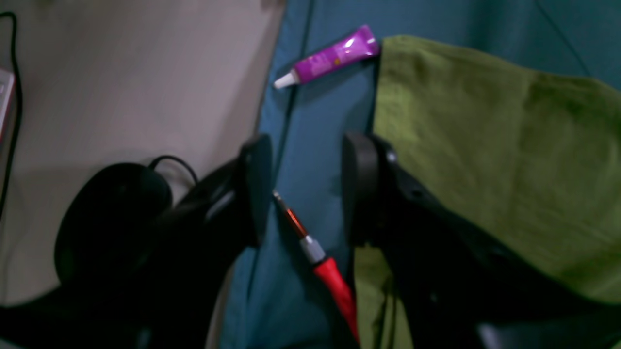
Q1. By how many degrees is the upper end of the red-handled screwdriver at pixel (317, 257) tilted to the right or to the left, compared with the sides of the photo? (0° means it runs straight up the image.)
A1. 33° left

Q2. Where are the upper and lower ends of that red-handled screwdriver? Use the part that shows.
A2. (274, 190) and (367, 335)

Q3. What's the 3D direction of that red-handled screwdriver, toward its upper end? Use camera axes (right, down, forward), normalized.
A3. [-0.55, -0.82, 0.16]

